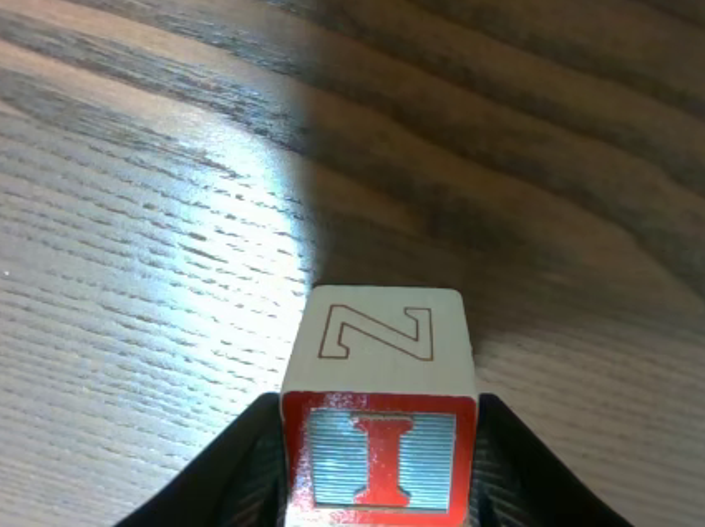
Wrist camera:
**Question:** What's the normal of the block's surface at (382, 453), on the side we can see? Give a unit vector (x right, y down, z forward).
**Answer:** (-0.08, 0.37, -0.93)

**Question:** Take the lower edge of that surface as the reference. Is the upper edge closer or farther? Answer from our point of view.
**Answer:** Closer

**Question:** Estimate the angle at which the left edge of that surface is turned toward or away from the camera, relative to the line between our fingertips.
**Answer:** Away from the camera by 2°

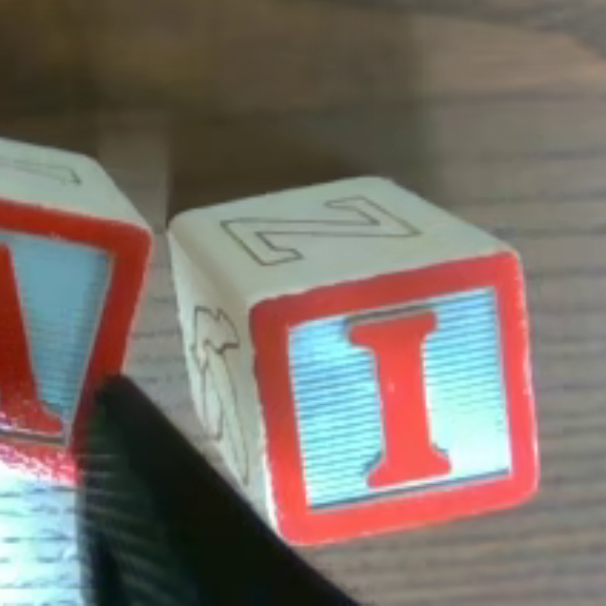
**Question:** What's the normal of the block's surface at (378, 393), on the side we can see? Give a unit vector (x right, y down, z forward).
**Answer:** (0.38, 0.36, -0.85)

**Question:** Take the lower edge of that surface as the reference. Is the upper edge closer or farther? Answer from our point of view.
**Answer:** Closer

